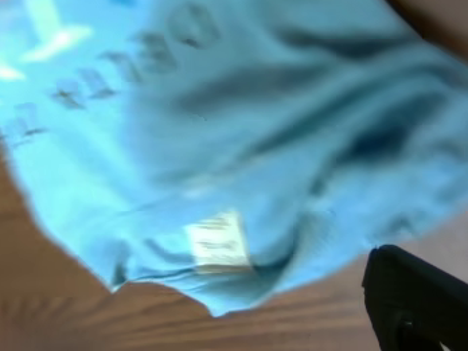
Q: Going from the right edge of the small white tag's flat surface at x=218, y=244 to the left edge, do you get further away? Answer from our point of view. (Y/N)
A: Y
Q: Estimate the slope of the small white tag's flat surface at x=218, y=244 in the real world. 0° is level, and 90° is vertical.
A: 10 degrees
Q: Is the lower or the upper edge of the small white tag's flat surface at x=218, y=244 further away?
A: lower
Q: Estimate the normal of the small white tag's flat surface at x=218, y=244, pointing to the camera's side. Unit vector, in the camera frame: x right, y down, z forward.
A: x=-0.11, y=0.57, z=-0.82
